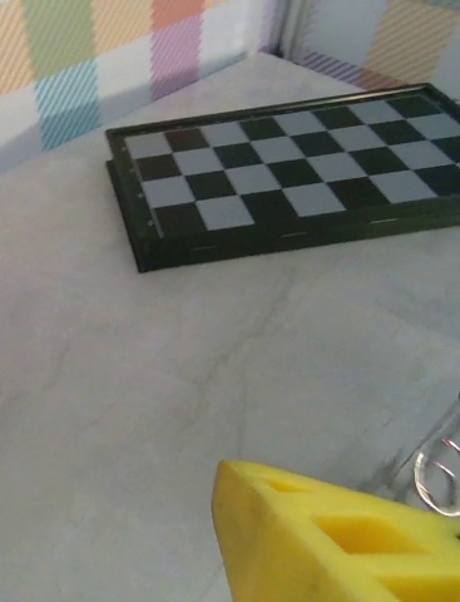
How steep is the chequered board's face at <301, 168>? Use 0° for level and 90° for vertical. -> 0°.
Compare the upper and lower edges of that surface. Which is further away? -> Upper.
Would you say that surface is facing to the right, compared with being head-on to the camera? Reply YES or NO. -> YES
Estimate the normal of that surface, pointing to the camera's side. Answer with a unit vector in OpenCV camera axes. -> [0.16, -0.65, -0.75]
